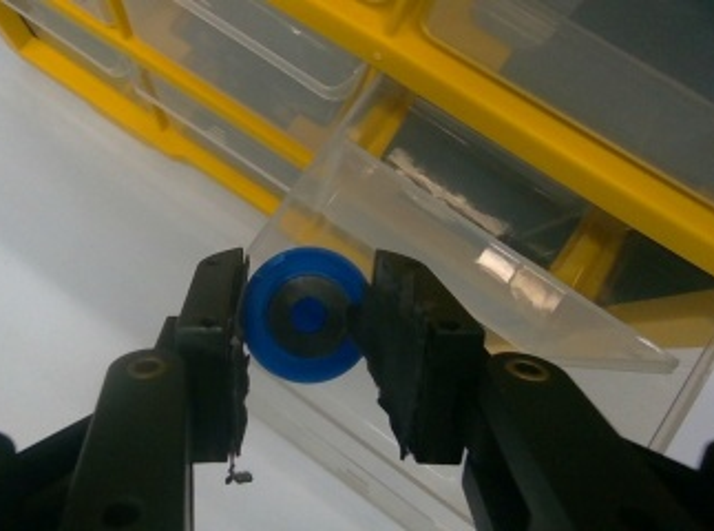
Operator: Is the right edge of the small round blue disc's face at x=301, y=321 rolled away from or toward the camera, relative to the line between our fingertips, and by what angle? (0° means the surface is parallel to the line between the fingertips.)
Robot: 1° away.
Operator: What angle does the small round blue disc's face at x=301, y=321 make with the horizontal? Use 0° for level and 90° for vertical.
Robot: 11°.
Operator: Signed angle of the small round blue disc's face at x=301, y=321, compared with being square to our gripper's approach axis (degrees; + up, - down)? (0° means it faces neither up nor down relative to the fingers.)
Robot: 18
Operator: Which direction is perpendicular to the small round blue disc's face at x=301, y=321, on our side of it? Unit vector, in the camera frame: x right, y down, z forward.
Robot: (0.21, 0.00, -0.98)
